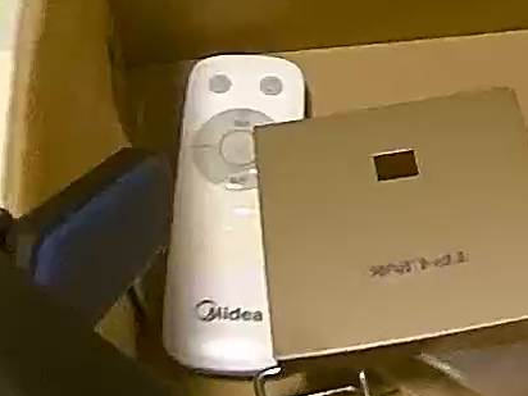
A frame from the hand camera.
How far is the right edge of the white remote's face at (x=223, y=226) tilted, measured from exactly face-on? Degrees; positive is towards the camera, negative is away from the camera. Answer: 7
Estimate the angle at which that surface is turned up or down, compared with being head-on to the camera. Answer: up by 25 deg
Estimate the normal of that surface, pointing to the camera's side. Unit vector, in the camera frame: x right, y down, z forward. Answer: x=-0.08, y=-0.45, z=-0.89
